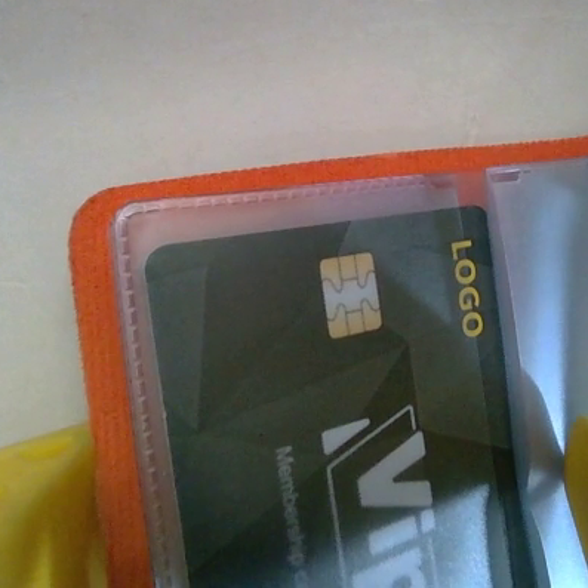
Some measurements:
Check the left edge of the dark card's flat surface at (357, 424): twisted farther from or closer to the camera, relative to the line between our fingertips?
Closer.
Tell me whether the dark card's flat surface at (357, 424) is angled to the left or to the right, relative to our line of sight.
Right.
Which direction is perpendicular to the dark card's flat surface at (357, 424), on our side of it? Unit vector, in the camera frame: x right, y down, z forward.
x=0.20, y=0.01, z=-0.98
